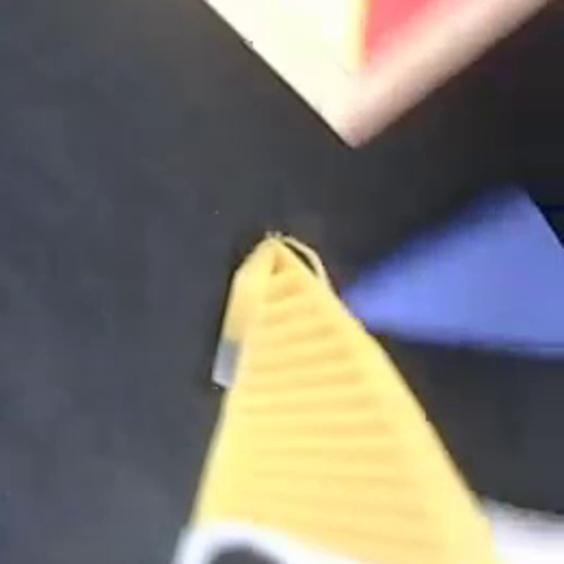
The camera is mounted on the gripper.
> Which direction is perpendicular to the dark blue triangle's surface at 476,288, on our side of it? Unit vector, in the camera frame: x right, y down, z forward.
(0.24, 0.46, -0.85)
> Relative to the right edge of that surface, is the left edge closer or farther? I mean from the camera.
closer
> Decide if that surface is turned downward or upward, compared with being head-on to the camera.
down
